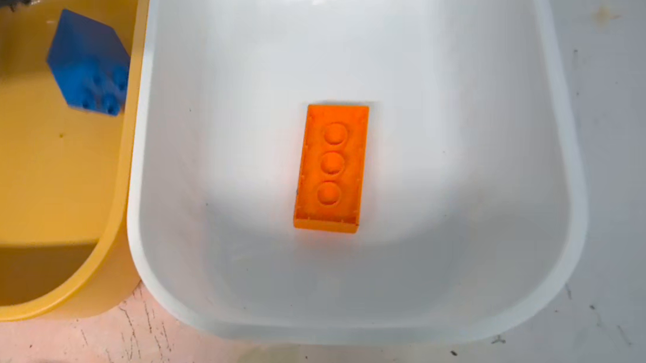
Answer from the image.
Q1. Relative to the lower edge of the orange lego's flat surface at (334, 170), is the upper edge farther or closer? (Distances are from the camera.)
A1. farther

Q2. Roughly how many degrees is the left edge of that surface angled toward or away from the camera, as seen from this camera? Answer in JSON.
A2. {"direction": "toward", "degrees": 4}

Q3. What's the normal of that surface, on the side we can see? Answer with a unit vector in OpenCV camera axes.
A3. x=0.04, y=-0.44, z=-0.90

